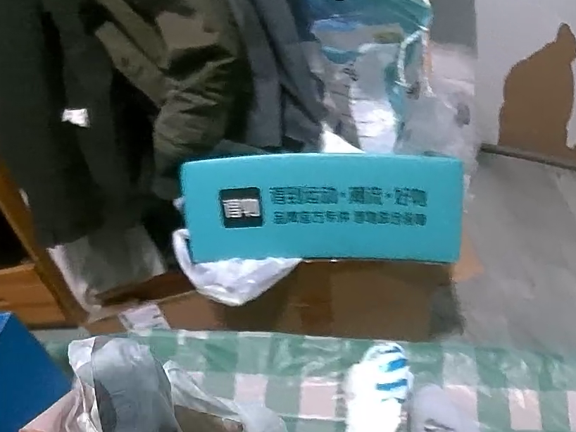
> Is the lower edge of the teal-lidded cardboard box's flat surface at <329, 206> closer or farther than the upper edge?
farther
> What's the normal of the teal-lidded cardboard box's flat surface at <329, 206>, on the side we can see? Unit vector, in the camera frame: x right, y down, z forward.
[-0.07, 0.24, -0.97]
